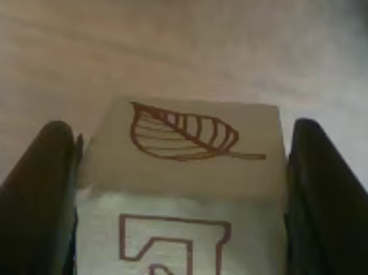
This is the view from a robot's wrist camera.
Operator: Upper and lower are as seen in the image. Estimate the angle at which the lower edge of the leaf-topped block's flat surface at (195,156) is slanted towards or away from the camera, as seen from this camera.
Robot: Towards by 50°
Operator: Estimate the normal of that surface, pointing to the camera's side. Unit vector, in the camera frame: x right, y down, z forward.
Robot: x=0.05, y=-0.79, z=-0.62
